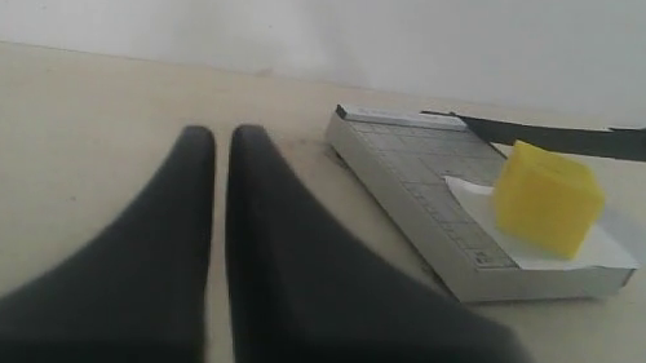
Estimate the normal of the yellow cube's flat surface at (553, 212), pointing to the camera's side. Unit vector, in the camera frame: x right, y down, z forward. [-0.17, 0.46, -0.87]
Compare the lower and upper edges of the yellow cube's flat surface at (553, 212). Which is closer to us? upper
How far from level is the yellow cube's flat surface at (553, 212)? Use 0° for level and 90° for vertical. 89°
